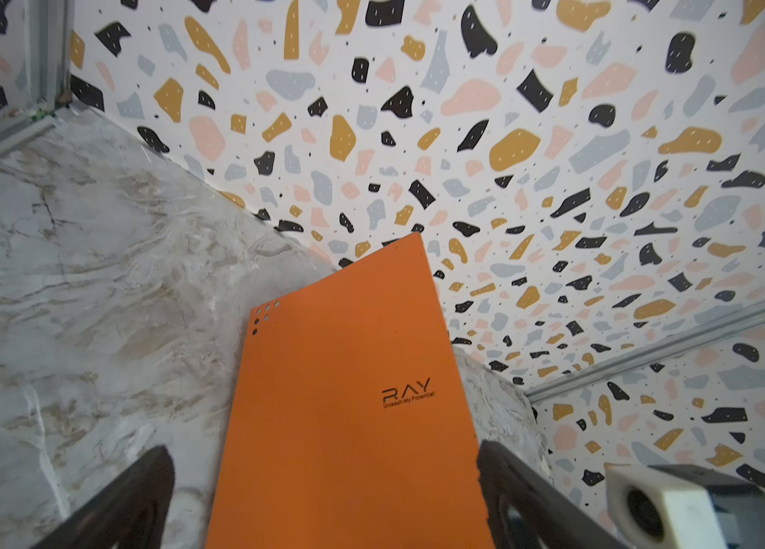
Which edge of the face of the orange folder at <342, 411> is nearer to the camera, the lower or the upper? the lower edge
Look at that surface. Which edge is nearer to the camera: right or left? the right edge
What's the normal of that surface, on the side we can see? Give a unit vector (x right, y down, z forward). x=-0.53, y=-0.55, z=-0.65
